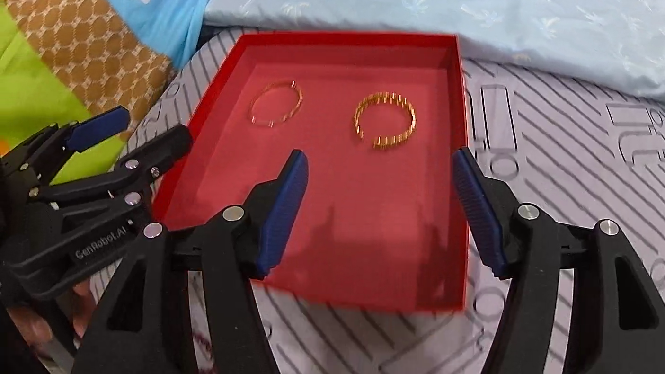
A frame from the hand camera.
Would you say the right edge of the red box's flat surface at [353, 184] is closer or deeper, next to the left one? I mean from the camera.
closer
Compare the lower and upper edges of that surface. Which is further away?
upper
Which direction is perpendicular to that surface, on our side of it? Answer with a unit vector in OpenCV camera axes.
[-0.21, -0.37, -0.90]
